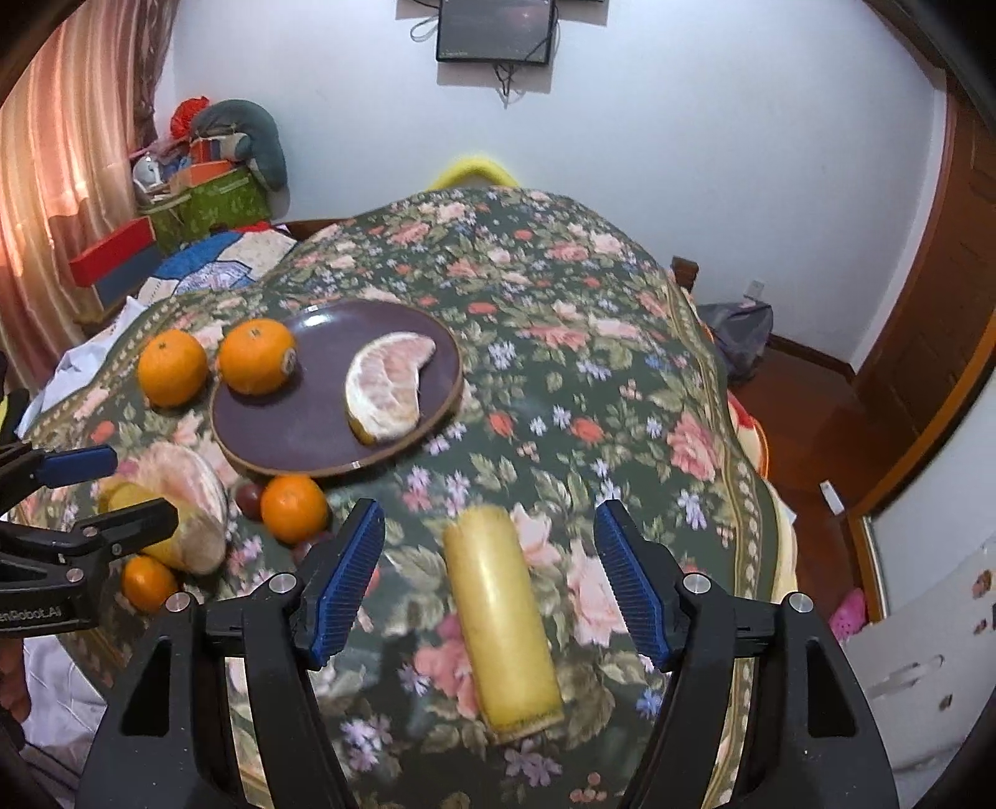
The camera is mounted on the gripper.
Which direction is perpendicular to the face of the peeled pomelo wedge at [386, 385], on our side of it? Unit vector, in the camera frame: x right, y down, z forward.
(0.28, -0.73, -0.63)
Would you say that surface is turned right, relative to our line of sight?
Yes
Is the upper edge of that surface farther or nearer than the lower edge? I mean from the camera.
Farther
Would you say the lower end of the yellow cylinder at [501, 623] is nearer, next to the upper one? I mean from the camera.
Yes
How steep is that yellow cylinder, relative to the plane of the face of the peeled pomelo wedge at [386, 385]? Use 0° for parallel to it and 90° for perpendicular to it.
4 degrees
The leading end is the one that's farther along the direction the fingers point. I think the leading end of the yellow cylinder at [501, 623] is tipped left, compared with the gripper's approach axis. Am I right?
Yes
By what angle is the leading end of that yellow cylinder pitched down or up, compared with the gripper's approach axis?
35 degrees up
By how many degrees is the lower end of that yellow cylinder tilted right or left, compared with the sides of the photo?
14 degrees right
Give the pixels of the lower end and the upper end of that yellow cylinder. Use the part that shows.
[531, 736] and [473, 507]
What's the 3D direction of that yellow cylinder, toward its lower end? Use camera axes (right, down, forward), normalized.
(0.24, 0.73, -0.64)
